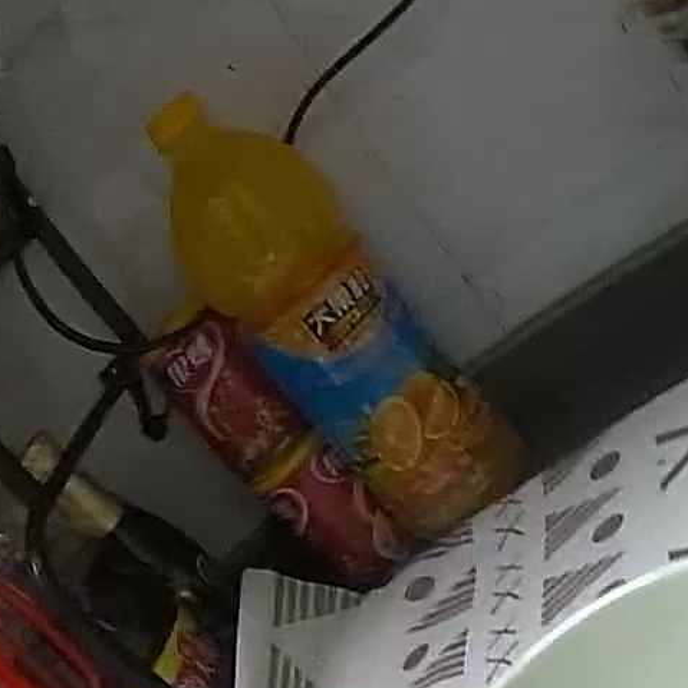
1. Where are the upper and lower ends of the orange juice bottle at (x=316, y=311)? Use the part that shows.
(x=163, y=104) and (x=484, y=513)
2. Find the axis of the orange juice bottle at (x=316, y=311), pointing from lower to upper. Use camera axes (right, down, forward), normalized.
[-0.65, -0.74, -0.13]
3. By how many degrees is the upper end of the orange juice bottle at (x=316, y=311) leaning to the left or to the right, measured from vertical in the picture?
38 deg left
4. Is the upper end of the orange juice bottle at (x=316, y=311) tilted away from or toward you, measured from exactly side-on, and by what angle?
6 deg toward
